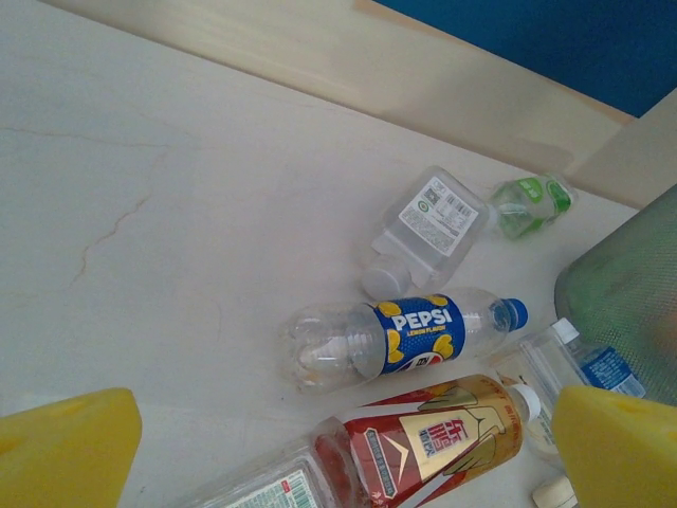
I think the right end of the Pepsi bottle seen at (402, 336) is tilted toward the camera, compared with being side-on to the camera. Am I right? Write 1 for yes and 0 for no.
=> 0
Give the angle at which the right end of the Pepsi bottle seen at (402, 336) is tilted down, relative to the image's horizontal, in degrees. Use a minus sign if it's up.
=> -11
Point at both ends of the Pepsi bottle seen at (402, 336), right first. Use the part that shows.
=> (527, 312) and (284, 359)
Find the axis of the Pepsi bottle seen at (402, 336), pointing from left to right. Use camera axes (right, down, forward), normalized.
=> (0.89, -0.07, 0.44)
